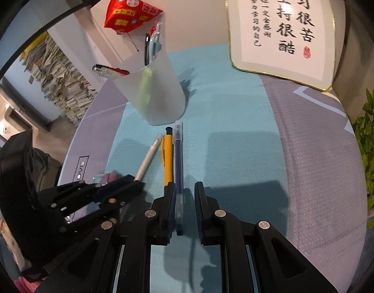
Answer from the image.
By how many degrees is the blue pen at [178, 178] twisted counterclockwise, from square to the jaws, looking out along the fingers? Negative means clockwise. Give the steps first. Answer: Ends: upper [178, 120]; lower [180, 235]
Axis, lower to upper (right, down, forward): x=-0.04, y=-0.87, z=0.49
Fingers: x=-0.01, y=-0.24, z=0.97
Result: 3
